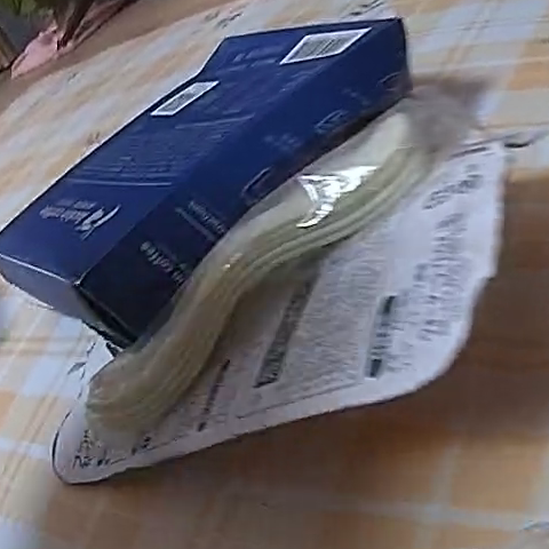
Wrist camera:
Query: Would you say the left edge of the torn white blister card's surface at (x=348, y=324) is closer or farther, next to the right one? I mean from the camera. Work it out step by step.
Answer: Normal (right, down, forward): (-0.69, -0.61, -0.40)
Result: farther
